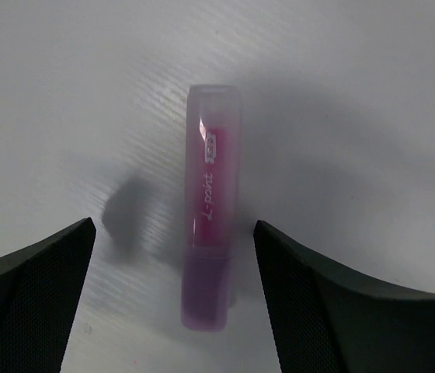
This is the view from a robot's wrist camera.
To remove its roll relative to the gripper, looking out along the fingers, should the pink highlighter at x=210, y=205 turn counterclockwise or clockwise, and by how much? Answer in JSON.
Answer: {"turn": "CCW", "degrees": 3}
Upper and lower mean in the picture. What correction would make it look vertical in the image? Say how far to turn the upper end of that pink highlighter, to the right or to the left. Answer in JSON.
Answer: {"turn": "left", "degrees": 4}
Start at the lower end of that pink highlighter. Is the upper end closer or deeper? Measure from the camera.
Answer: Closer.
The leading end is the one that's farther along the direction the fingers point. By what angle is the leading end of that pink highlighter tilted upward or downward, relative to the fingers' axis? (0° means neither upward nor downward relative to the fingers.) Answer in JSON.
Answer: {"direction": "up", "degrees": 47}
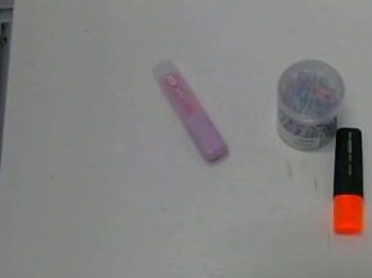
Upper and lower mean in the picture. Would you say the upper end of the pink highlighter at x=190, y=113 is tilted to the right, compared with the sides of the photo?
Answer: No.
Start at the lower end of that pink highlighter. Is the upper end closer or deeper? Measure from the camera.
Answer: Deeper.
